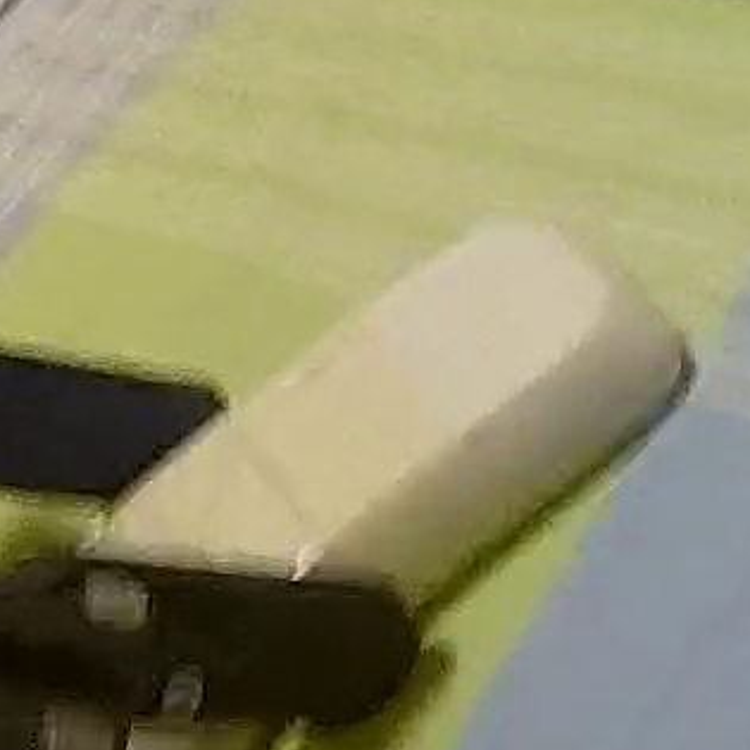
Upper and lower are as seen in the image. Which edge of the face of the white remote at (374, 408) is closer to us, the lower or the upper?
the lower edge
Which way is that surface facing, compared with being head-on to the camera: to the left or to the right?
to the left
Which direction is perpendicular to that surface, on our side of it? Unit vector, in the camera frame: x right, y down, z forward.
x=-0.33, y=-0.64, z=-0.70
